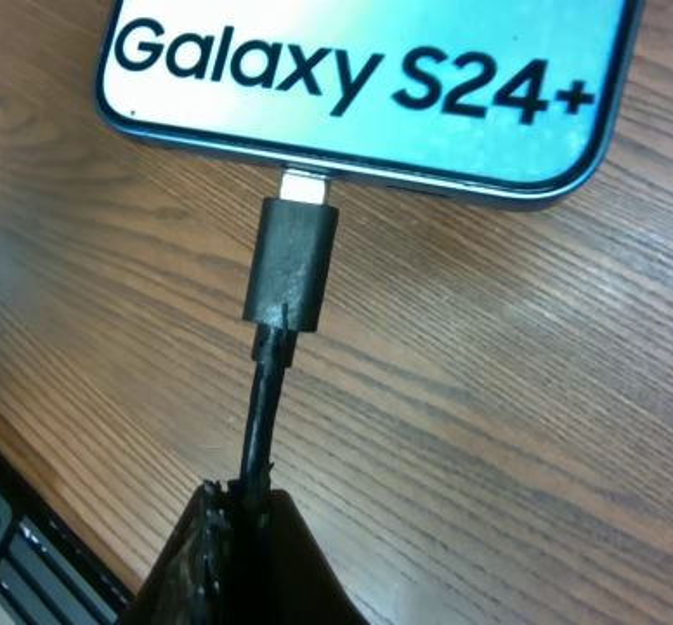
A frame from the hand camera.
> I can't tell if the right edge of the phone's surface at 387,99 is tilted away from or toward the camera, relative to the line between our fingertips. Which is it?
toward the camera
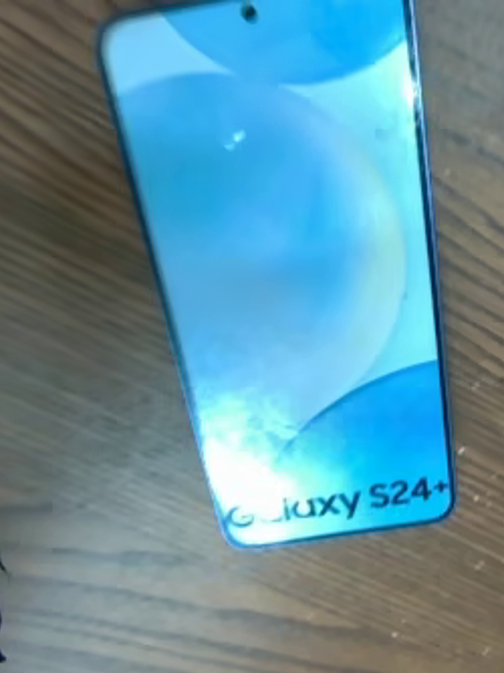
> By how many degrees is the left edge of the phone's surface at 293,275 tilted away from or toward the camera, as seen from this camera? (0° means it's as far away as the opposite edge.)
1 degree away from the camera
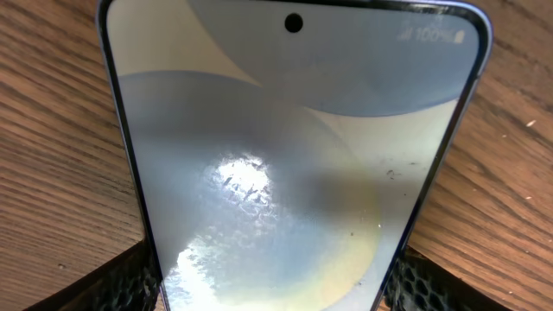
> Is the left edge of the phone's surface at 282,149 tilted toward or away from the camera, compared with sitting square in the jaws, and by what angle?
2 degrees away from the camera
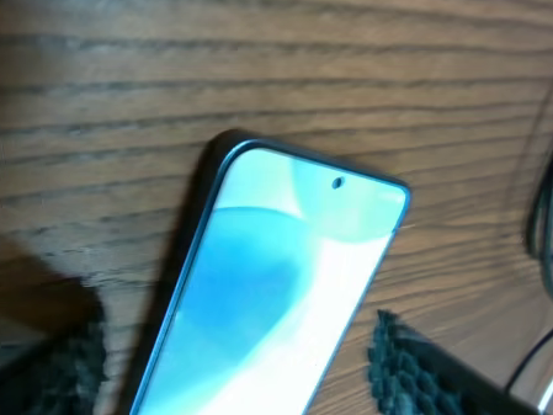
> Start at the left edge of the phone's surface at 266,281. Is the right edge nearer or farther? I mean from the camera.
farther
